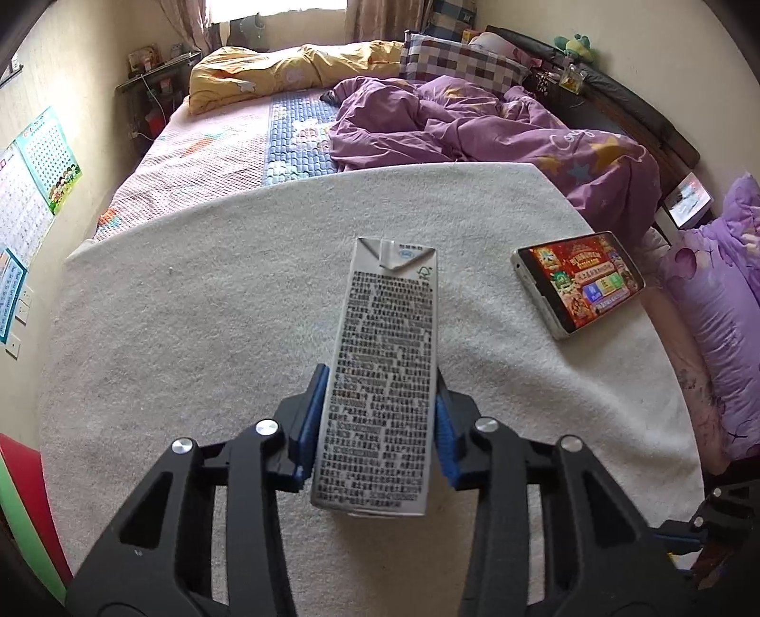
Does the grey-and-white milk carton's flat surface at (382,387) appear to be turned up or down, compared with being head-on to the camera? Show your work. Normal (right, down, forward): [0.13, -0.45, -0.89]
Result: up
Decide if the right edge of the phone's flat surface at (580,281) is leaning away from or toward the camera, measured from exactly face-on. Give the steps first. Normal (right, down, forward): [0.12, -0.47, -0.88]
Result: away
